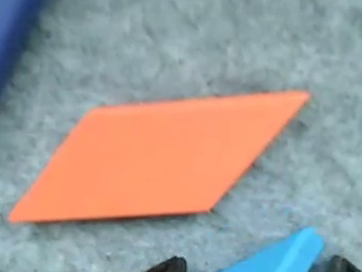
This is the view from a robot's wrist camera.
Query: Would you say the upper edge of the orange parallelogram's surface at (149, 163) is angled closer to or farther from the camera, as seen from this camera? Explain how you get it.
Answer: Normal (right, down, forward): (-0.15, 0.14, -0.98)
Result: closer
